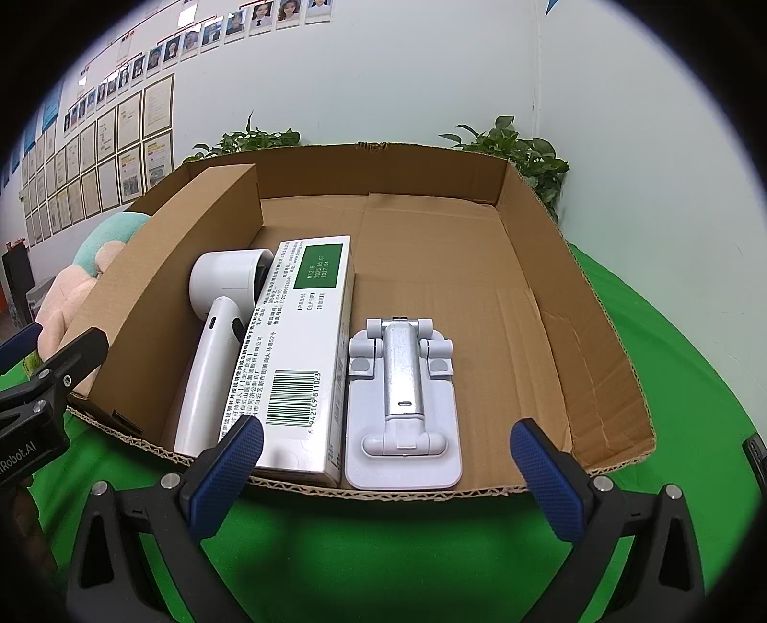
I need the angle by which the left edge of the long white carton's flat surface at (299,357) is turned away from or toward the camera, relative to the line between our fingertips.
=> 0 deg
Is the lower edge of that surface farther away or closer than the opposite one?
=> closer
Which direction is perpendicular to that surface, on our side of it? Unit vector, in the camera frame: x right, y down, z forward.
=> (0.01, -0.65, -0.76)
